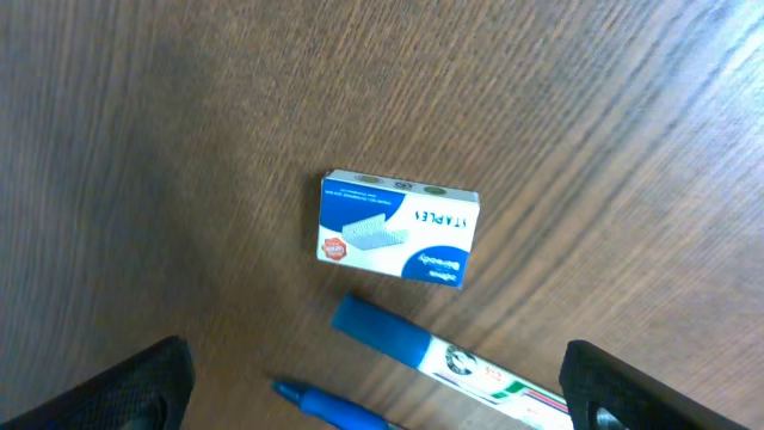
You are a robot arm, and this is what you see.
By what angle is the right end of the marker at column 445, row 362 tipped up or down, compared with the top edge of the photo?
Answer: 27 deg down
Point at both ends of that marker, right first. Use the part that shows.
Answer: column 573, row 426 and column 339, row 308
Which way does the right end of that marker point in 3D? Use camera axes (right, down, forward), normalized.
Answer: [0.90, 0.44, -0.04]
